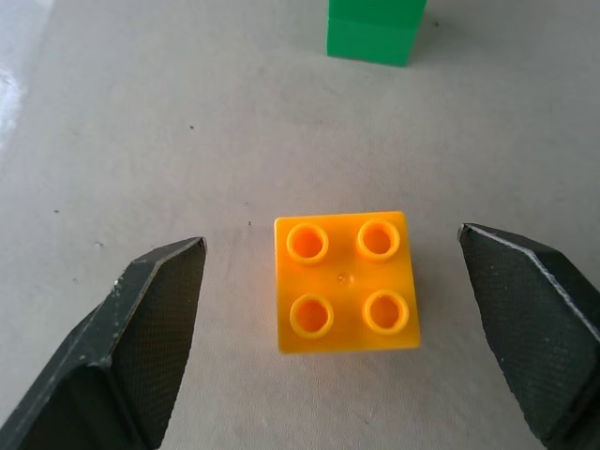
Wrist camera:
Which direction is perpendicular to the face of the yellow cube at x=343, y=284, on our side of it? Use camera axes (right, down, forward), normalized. [-0.10, -0.21, -0.97]
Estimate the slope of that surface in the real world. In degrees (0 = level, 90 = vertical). 5 degrees
